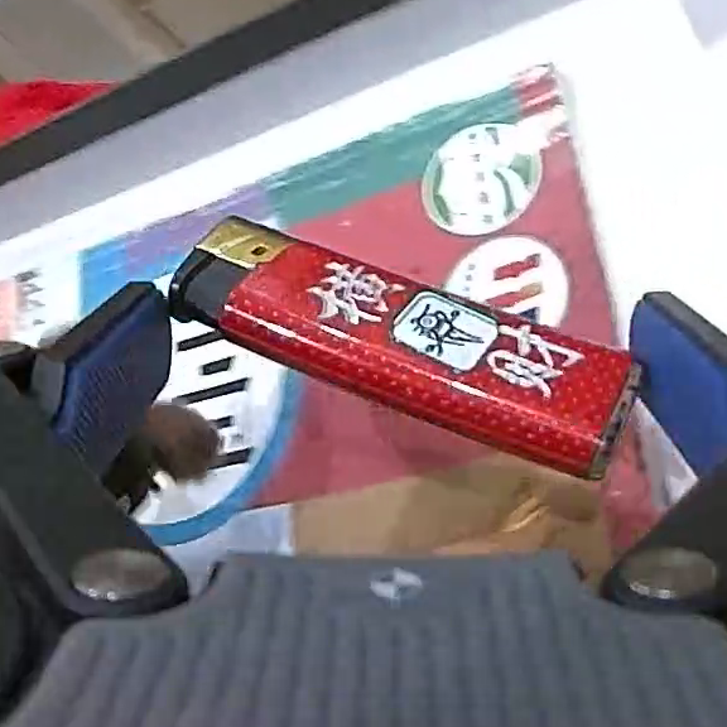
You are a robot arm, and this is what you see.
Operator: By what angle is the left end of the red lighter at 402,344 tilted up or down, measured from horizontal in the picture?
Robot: up by 22 degrees
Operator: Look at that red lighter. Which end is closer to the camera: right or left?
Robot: the right end
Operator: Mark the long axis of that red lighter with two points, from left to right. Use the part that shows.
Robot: 185,252 and 622,425
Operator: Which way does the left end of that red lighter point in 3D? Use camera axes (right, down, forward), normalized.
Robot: (-0.88, -0.37, 0.30)
